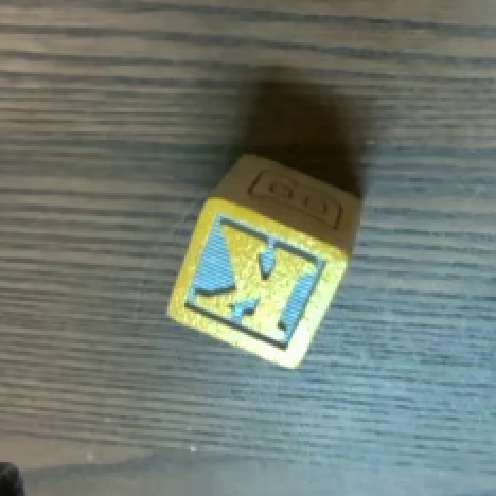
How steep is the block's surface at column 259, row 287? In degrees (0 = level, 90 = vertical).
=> 0 deg.
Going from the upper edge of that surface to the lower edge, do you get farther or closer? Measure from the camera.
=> Farther.
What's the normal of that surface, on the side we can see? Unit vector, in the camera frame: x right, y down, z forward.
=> x=-0.22, y=0.40, z=-0.89
